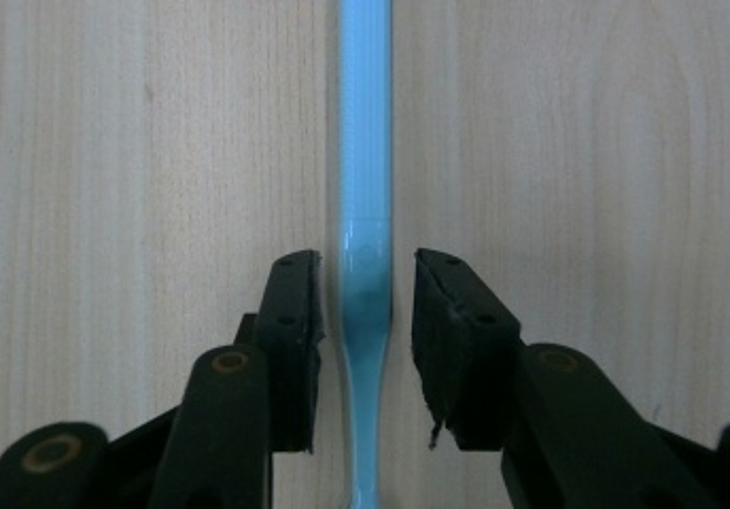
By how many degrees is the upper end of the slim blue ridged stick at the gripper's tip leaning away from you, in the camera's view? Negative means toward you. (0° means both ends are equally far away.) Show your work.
Ends: upper (x=364, y=0); lower (x=363, y=508)
Axis, lower to upper (right, down, forward): [0.00, -1.00, 0.01]
Result: 0
